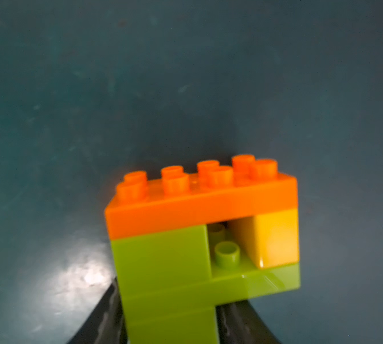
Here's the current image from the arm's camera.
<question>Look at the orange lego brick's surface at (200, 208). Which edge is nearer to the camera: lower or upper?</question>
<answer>Upper.</answer>
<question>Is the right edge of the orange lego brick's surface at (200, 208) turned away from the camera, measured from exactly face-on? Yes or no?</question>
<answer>Yes.</answer>
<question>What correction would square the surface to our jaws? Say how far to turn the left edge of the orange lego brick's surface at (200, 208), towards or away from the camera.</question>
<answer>Turn it 6 degrees away from the camera.</answer>
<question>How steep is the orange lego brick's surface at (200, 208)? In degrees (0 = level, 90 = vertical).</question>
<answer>2 degrees.</answer>
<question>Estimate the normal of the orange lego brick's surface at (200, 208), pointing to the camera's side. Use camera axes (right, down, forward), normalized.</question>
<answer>(0.20, 0.14, -0.97)</answer>
